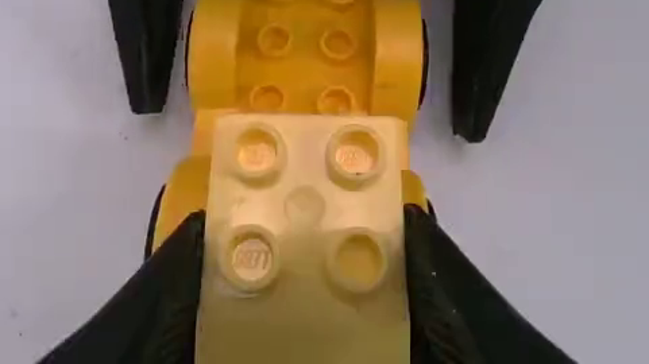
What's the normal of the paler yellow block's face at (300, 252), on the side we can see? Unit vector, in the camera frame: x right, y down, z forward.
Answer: x=0.01, y=-0.11, z=-0.99
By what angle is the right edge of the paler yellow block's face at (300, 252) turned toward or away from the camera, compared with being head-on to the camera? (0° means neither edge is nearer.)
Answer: 2 degrees toward
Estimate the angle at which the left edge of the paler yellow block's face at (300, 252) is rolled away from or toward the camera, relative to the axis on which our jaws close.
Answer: 2 degrees away
